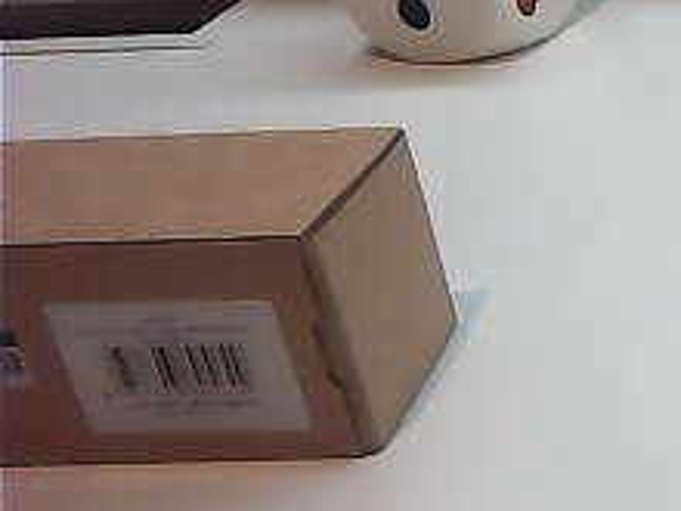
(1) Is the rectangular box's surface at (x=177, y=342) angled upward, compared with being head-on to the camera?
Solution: No
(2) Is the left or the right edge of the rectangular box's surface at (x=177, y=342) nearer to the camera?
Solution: Right
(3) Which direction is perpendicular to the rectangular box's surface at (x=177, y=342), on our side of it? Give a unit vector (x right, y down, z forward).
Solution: x=-0.39, y=0.47, z=-0.79
